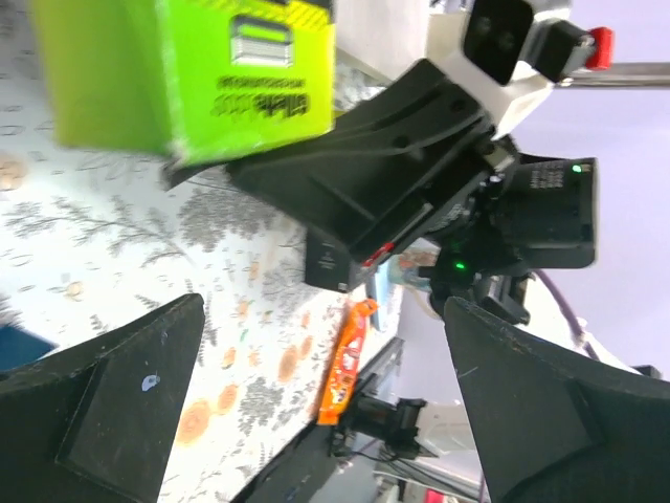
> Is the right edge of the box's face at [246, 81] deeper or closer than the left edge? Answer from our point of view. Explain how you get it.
Normal (right, down, forward): x=0.91, y=0.17, z=-0.39
Result: deeper
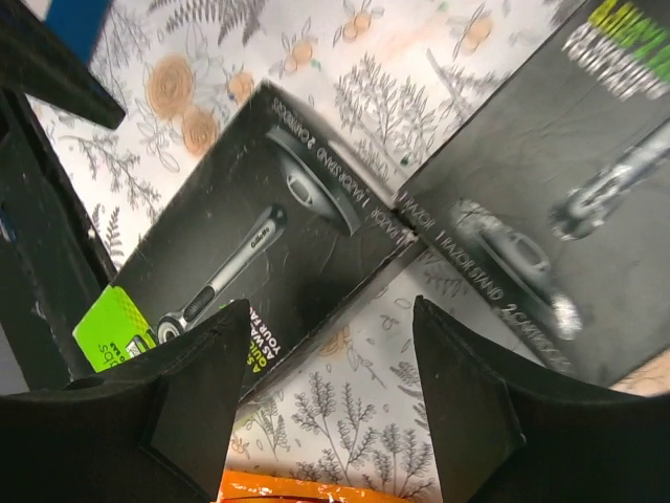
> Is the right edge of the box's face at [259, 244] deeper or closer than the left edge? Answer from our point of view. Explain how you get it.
Normal (right, down, forward): x=-0.40, y=0.03, z=-0.92
Result: closer
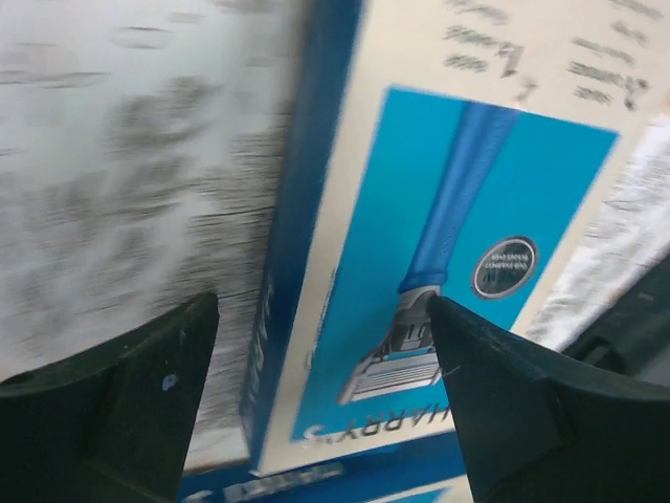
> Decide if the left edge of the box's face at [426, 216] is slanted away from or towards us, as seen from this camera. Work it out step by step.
Normal (right, down, forward): x=0.36, y=0.49, z=-0.79
Result: towards
